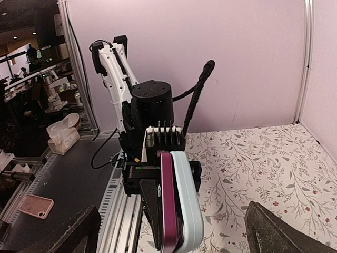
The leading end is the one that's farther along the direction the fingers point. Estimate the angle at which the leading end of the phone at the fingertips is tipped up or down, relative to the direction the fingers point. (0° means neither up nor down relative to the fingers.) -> Up by 18 degrees.
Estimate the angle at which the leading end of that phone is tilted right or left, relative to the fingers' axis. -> Left by 1 degree.
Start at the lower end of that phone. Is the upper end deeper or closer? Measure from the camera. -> Deeper.
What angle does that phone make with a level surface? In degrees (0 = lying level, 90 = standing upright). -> 12 degrees.
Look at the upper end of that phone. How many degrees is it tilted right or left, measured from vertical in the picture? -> Left by 1 degree.
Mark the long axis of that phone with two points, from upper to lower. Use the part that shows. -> (167,152) and (170,252)
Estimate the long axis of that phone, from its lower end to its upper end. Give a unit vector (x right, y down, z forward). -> (-0.02, -0.69, 0.73)
